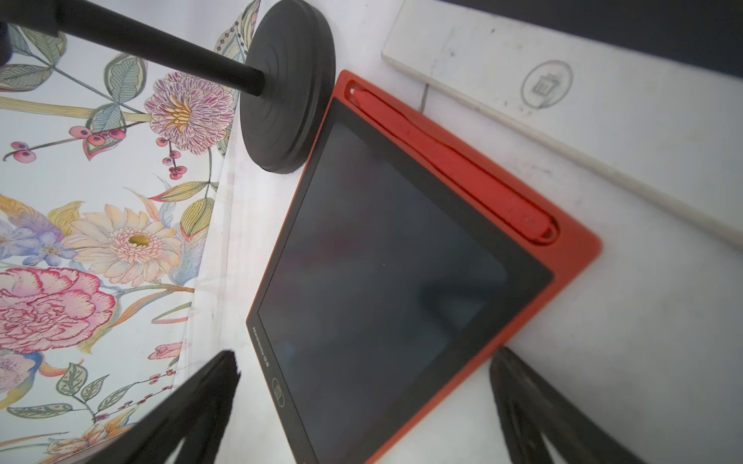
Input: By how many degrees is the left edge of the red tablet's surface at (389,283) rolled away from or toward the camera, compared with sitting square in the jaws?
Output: away from the camera by 44°
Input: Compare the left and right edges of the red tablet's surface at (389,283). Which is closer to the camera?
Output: the right edge
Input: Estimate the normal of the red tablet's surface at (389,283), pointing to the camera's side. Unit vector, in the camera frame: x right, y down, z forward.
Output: [-0.68, 0.02, -0.73]
